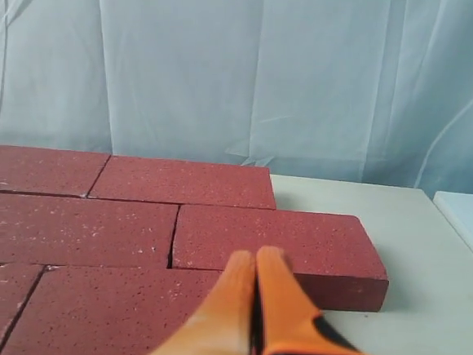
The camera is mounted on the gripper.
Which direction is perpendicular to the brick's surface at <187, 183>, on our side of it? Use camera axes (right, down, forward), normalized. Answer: x=0.10, y=-0.87, z=-0.49
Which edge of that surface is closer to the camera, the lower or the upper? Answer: The lower edge
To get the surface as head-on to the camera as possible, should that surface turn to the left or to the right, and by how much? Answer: Turn it 5° to the left
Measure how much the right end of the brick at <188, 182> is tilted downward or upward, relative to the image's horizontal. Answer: 5° downward
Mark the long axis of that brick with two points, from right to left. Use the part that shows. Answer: <276, 190> and <91, 174>
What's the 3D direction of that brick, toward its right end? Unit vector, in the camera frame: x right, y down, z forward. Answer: x=0.99, y=0.09, z=0.05
